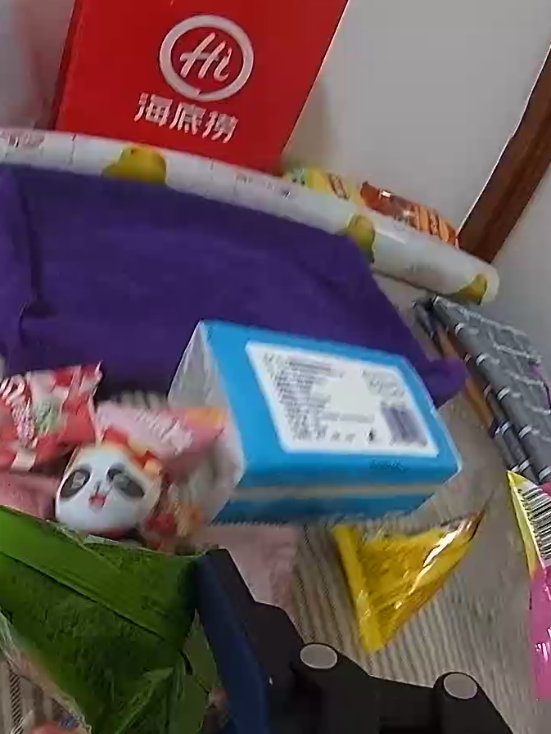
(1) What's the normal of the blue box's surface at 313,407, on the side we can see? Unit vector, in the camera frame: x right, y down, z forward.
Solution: x=0.47, y=-0.65, z=-0.59
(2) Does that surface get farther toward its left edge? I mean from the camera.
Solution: No.
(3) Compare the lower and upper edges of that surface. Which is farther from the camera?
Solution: The upper edge.
